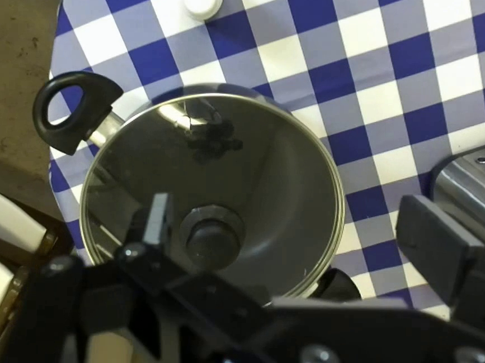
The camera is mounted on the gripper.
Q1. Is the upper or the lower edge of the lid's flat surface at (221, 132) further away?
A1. Lower.

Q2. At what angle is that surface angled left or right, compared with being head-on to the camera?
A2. 1 degree right.

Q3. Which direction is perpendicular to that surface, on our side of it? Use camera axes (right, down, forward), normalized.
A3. (0.06, 0.44, -0.90)

